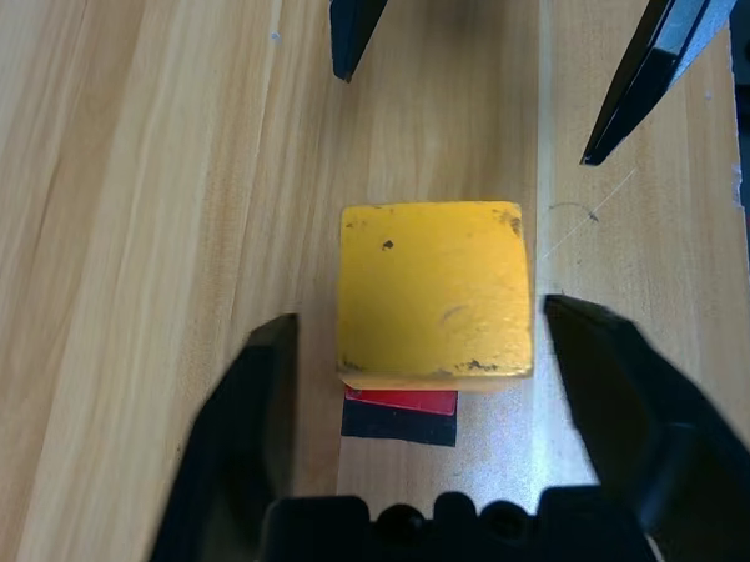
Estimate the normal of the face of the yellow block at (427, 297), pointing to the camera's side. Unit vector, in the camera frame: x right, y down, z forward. [-0.06, -0.26, -0.96]
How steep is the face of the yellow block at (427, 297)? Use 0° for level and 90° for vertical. 0°
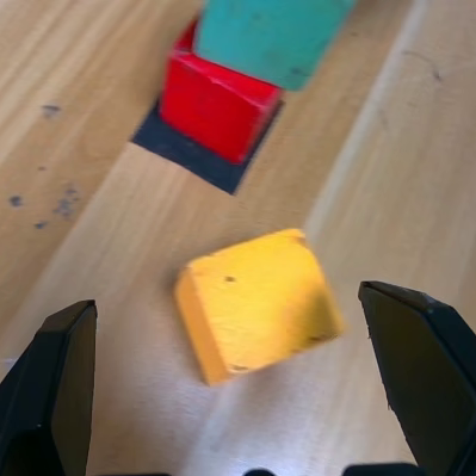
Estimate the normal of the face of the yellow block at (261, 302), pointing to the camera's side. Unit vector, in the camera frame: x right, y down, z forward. [0.23, -0.36, -0.90]
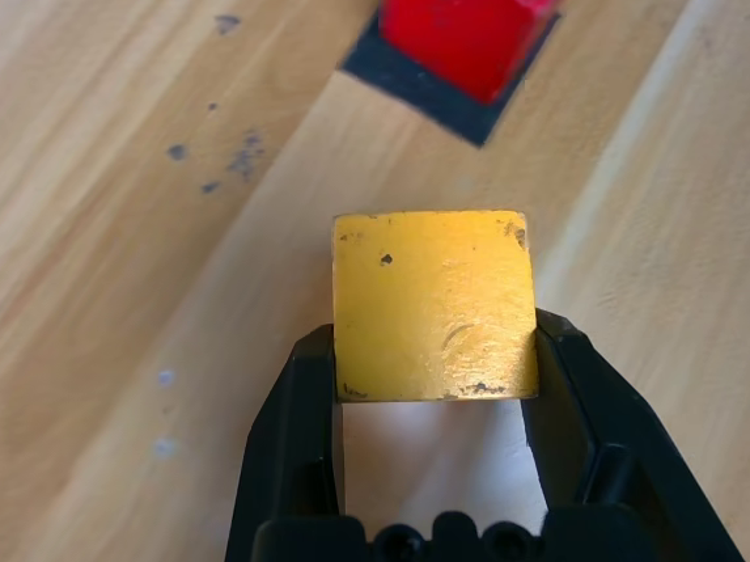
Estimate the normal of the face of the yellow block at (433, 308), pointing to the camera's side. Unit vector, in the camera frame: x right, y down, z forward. [0.00, -0.19, -0.98]
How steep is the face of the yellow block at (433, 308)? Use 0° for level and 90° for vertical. 4°
